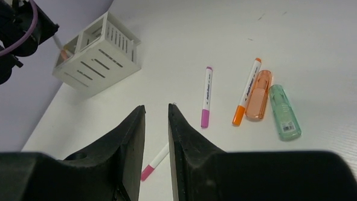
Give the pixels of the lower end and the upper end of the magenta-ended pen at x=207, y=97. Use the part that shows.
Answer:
x=204, y=128 and x=209, y=66
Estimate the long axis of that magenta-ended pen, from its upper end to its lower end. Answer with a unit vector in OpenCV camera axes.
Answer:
x=-0.14, y=0.87, z=-0.48
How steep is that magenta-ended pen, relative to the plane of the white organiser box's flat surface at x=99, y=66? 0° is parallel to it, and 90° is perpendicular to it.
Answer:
73 degrees
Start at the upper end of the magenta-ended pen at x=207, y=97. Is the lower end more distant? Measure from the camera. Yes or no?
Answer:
No
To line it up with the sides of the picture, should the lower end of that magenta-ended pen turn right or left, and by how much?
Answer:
Turn it 5 degrees right
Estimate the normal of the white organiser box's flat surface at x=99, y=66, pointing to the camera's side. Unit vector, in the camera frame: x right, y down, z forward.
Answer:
x=0.13, y=0.81, z=-0.57
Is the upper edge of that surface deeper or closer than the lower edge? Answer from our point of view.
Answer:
Closer
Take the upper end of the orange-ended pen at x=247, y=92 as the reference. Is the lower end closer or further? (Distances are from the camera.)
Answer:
Closer
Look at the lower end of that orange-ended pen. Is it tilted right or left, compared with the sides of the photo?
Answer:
Left
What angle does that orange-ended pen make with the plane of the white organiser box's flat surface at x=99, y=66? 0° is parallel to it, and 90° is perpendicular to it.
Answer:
54 degrees
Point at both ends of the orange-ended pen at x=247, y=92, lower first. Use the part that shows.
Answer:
x=235, y=125 and x=259, y=58
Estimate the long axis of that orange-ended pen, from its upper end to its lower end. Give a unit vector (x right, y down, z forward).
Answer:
x=-0.41, y=0.87, z=-0.28
